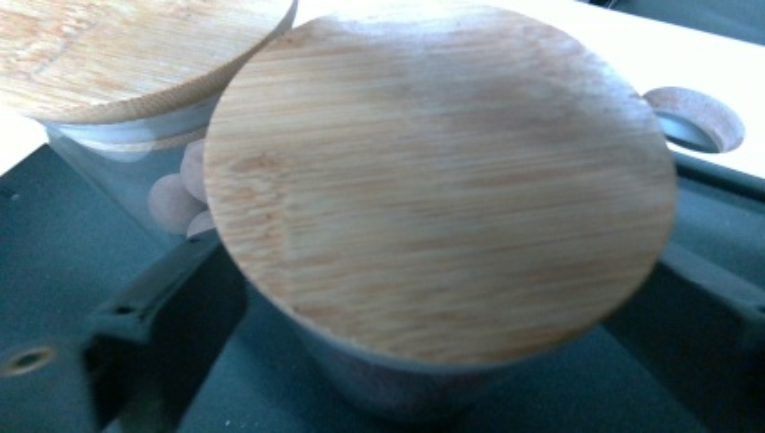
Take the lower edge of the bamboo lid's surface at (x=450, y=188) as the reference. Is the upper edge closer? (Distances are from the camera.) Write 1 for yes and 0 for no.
0
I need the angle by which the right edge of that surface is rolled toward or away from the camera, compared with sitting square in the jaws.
Away from the camera by 1 degree.
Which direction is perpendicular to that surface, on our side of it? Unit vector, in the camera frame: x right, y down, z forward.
[0.02, -0.49, -0.87]
